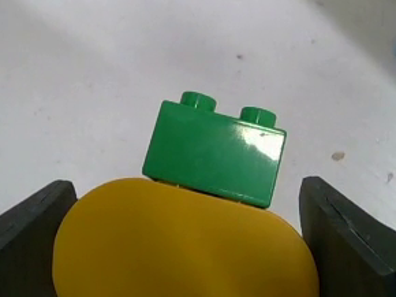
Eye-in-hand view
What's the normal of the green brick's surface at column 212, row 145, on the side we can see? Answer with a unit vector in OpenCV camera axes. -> x=-0.06, y=-0.13, z=-0.99
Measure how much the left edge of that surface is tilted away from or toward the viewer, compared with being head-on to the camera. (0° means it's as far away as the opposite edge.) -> Away from the viewer by 2°.
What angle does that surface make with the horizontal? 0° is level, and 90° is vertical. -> 12°.
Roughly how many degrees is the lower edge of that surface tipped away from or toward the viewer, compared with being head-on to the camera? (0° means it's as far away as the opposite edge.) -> Toward the viewer by 8°.
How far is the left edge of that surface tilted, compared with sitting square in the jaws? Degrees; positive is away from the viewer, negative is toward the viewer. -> 2
